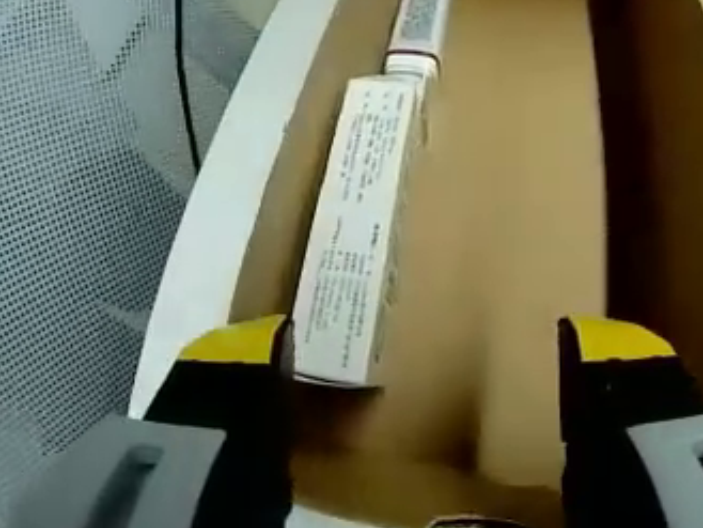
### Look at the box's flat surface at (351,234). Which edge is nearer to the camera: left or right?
The right edge

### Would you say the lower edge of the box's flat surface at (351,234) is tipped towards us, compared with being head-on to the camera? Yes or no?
Yes

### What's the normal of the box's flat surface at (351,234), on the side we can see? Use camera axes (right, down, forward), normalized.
(-0.19, -0.27, -0.94)

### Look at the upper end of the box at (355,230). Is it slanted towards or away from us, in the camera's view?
Away from us

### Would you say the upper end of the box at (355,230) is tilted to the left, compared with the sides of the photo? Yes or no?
No

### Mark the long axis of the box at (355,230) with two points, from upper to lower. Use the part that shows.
(389,76) and (326,384)

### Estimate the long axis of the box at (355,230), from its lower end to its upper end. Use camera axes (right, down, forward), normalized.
(0.20, -0.95, 0.22)

